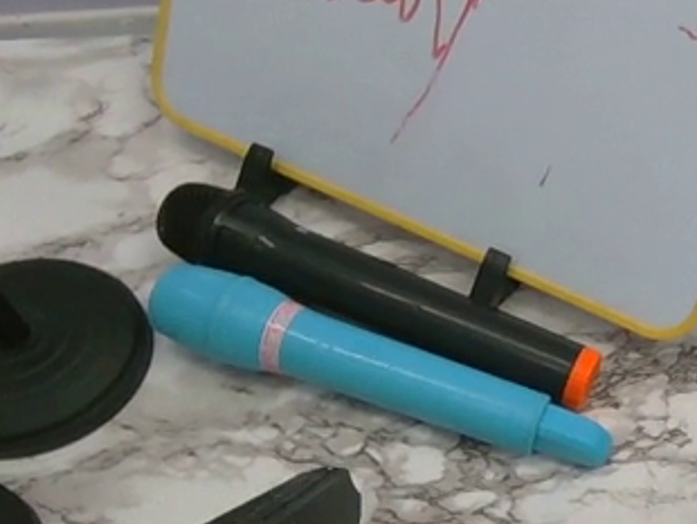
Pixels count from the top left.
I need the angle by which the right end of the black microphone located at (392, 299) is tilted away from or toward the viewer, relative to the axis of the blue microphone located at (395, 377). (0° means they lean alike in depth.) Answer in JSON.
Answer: {"direction": "toward", "degrees": 3}
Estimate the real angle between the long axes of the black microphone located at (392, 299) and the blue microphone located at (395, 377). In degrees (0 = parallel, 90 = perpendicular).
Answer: 5 deg.
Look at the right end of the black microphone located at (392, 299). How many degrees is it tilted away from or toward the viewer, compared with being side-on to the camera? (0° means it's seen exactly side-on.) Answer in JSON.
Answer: {"direction": "toward", "degrees": 20}
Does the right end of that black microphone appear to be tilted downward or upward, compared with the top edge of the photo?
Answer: Down.
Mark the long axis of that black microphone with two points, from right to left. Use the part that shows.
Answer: (592, 385) and (163, 202)
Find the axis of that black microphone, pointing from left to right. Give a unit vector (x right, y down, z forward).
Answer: (0.85, 0.36, -0.37)
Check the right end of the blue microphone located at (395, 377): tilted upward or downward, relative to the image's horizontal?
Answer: Down.
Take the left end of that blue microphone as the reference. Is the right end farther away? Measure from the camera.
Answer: No.
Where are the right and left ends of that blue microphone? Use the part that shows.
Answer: (612, 450) and (151, 293)
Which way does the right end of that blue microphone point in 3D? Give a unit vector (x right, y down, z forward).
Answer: (0.90, 0.30, -0.32)
